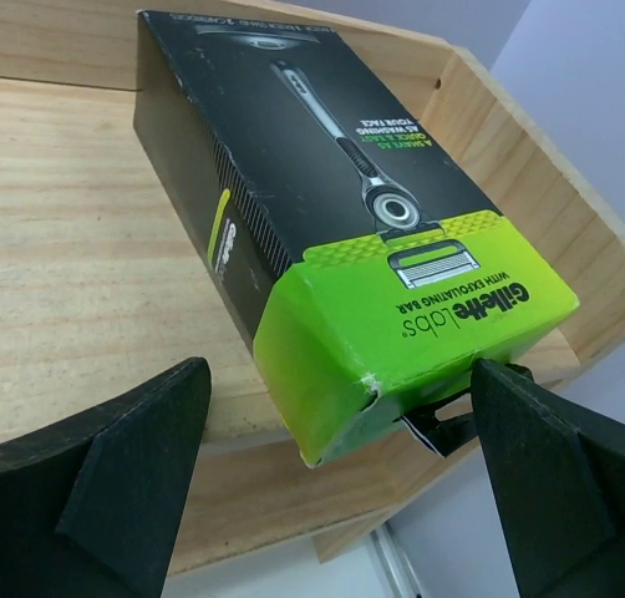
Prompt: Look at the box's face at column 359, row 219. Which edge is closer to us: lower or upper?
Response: lower

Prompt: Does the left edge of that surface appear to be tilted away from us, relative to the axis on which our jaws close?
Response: no

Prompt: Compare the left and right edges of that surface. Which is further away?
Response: right

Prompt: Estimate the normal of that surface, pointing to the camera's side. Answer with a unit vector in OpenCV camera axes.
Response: (0.25, -0.58, -0.77)

